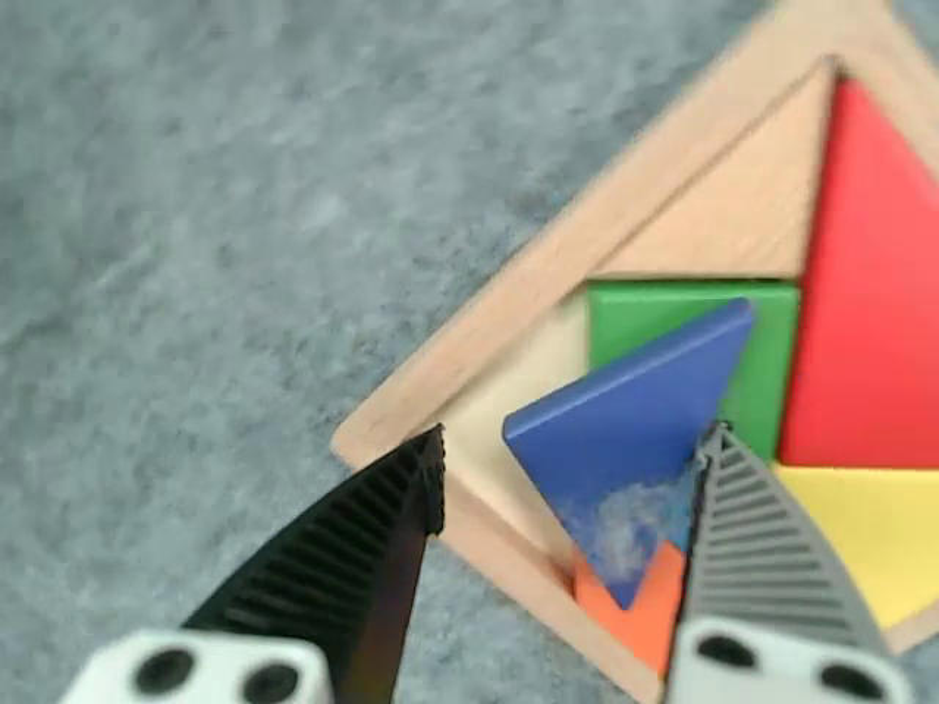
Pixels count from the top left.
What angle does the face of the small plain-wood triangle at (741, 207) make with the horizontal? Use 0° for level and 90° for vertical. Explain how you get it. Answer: Normal (right, down, forward): x=-0.09, y=0.36, z=-0.93
Up: x=-0.06, y=0.38, z=-0.92
Result: 2 degrees
